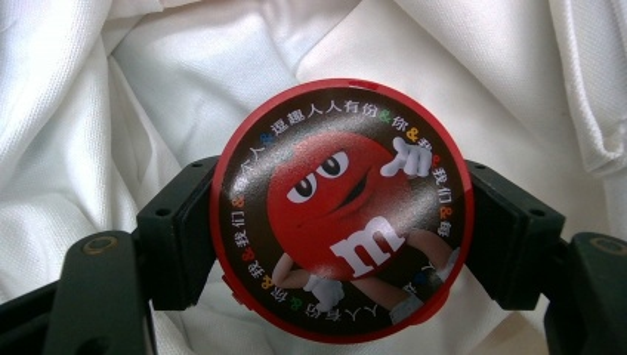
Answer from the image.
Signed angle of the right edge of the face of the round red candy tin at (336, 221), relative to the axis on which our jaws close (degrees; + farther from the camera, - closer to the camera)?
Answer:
-1
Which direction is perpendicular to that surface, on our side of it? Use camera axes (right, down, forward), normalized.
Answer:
(-0.02, -0.01, -1.00)
